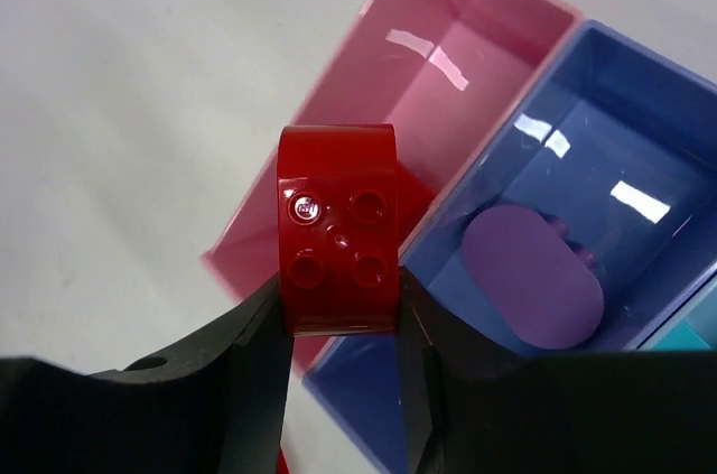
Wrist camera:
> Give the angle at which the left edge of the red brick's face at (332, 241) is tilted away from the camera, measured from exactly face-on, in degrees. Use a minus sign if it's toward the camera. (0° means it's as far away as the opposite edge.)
7
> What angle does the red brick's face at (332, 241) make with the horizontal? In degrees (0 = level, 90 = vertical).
24 deg.
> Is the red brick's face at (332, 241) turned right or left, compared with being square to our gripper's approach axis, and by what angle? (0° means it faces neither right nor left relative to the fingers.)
4 deg left.
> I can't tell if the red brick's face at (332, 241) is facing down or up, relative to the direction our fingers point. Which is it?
Up.
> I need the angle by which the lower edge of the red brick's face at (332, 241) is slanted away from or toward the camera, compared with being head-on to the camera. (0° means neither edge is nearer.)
8 deg away.
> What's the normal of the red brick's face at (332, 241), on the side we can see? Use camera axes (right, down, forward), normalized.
(-0.06, 0.12, -0.99)
